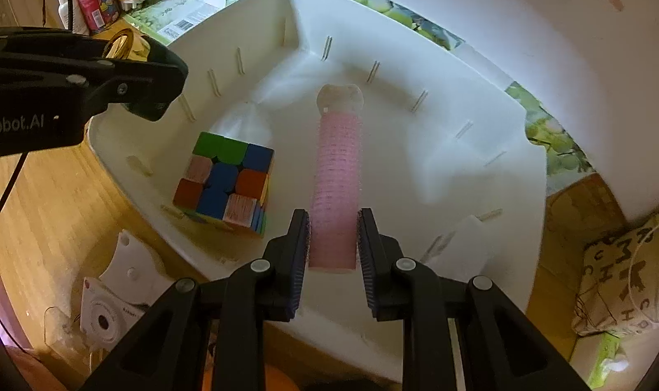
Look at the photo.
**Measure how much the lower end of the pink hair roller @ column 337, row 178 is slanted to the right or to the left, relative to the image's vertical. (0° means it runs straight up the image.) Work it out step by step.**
Ends: lower column 331, row 271; upper column 342, row 84
Result: Left by 3 degrees

